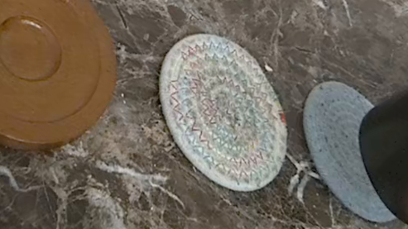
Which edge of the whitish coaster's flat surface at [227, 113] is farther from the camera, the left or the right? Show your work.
Normal (right, down, forward): (0.59, -0.39, -0.71)
Result: the right edge
